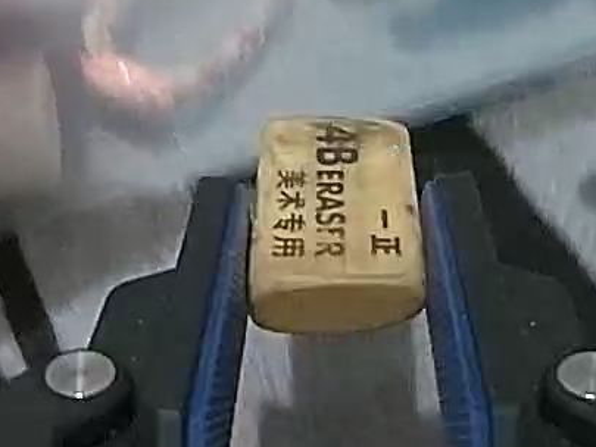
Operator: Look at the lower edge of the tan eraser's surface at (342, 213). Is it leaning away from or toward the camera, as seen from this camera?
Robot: Toward the camera
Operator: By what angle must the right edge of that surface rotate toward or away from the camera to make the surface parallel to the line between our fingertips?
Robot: Turn it toward the camera by 1 degree
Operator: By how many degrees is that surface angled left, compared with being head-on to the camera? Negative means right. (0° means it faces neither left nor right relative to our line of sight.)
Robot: -3
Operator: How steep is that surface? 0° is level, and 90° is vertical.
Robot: 10 degrees
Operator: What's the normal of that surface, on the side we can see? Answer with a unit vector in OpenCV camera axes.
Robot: (0.00, -0.66, -0.75)
